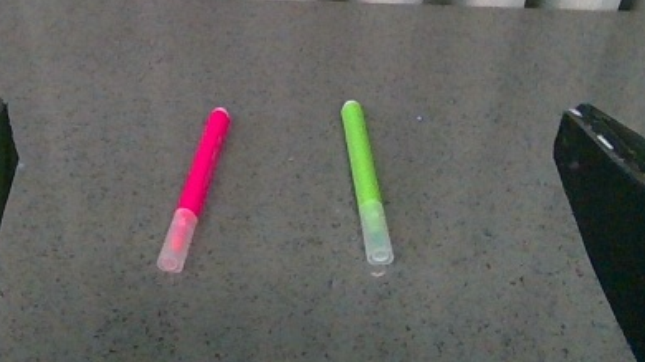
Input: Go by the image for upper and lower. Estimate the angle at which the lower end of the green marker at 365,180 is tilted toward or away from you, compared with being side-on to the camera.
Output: toward by 44°
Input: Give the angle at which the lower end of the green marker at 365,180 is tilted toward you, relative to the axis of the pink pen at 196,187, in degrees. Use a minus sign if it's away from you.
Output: 0
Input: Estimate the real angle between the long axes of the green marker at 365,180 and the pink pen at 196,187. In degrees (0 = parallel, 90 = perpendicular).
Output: 11°
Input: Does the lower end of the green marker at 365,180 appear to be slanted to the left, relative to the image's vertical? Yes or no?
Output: no
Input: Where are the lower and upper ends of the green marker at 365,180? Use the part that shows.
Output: 381,264 and 349,101
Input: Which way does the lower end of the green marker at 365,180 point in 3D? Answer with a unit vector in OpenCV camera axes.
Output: (0.07, 0.72, -0.69)
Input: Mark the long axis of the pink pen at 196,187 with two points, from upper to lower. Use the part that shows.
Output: 222,108 and 167,272
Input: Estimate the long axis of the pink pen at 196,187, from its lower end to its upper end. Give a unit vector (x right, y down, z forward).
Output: (0.11, -0.73, 0.68)
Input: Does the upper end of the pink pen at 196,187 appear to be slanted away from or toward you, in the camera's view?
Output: away
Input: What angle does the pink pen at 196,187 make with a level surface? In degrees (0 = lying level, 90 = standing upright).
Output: 2°
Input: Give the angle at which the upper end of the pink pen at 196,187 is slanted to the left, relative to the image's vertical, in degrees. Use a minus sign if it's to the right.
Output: -18
